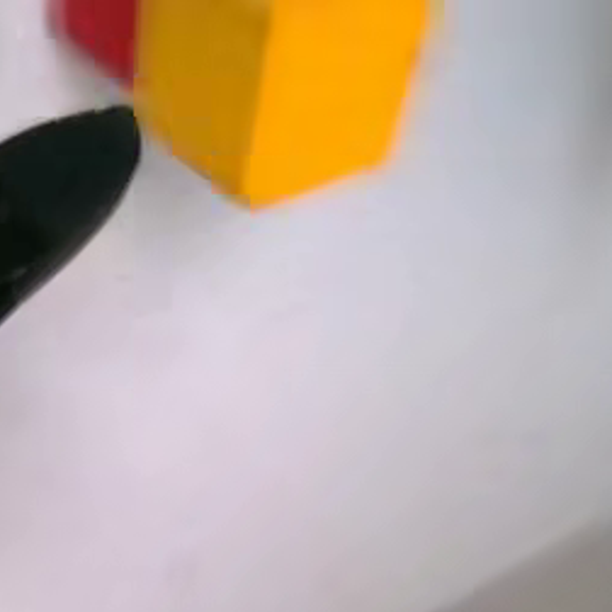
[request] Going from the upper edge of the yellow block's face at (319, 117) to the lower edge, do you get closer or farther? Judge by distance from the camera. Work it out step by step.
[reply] Normal (right, down, forward): [0.60, 0.54, -0.59]
Result: Farther.
